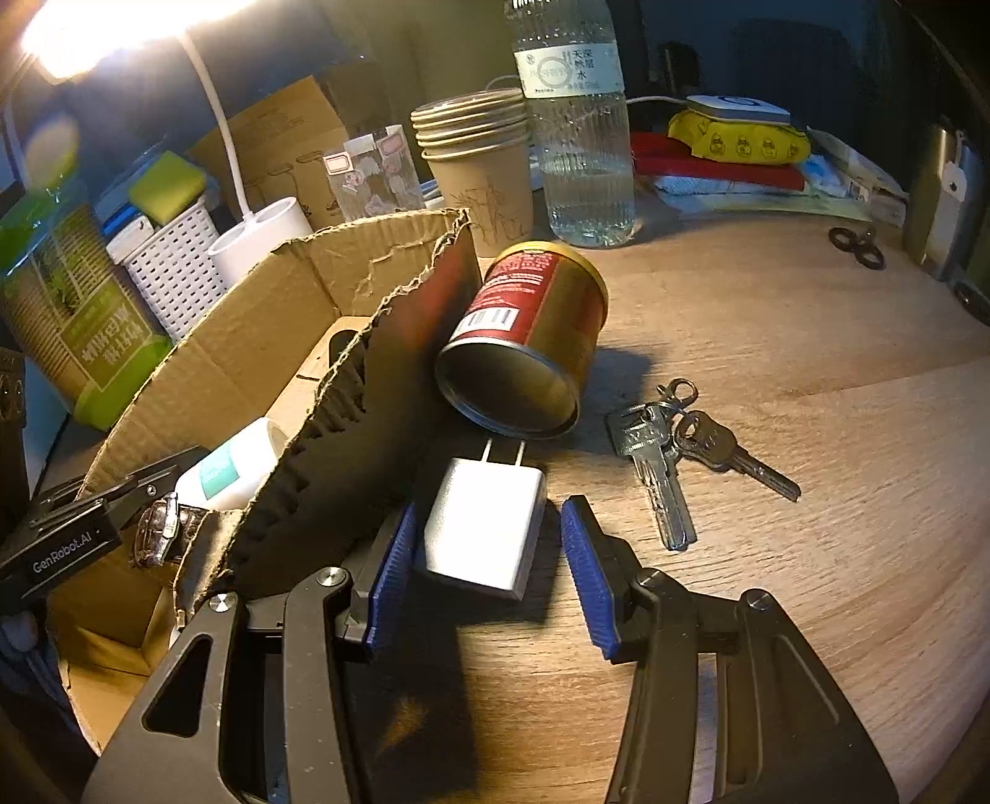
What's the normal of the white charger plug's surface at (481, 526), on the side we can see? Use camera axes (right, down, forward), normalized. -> [-0.17, -0.60, -0.78]
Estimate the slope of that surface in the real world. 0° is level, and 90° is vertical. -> 2 deg
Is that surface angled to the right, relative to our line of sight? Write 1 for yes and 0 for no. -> 0
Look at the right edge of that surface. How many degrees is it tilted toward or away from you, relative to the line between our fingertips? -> 11 deg toward
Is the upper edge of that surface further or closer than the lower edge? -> Further
